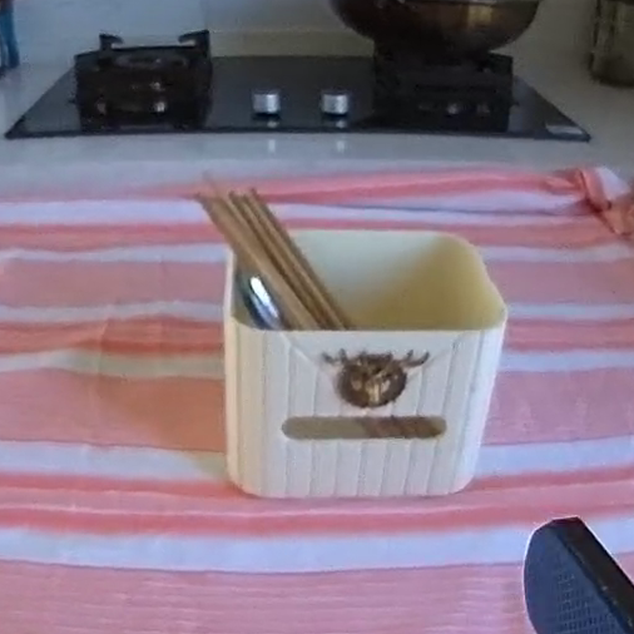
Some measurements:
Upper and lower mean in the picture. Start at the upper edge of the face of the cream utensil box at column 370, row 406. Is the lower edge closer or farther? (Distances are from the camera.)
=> farther
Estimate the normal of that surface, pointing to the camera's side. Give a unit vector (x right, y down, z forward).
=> x=0.06, y=0.52, z=-0.85
